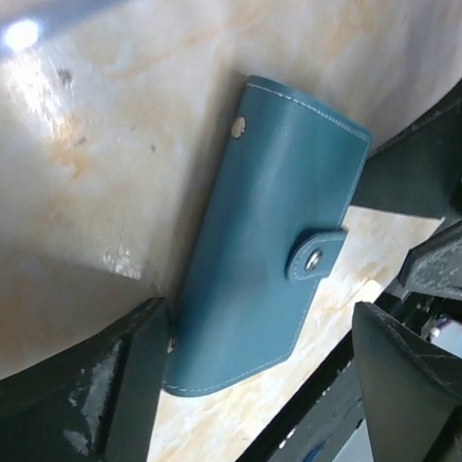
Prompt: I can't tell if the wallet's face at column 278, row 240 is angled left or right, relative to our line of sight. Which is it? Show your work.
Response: Normal (right, down, forward): [0.70, 0.37, -0.61]
Result: right

